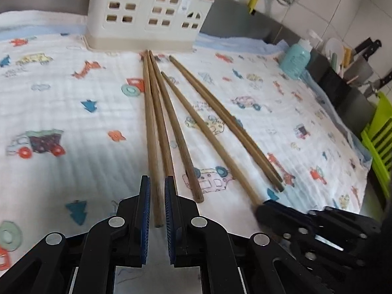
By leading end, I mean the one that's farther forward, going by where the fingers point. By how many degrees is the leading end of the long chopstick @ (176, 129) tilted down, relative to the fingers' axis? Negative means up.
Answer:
-35
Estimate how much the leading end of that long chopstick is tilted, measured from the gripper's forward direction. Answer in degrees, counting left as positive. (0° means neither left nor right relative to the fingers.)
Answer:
13
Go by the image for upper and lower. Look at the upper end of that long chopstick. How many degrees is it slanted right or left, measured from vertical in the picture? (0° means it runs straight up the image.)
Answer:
18 degrees left
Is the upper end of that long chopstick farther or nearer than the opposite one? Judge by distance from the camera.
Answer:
farther
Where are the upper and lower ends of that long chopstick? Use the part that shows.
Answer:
(151, 56) and (200, 202)
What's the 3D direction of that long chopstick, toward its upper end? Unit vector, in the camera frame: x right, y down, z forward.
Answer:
[-0.30, -0.80, 0.51]
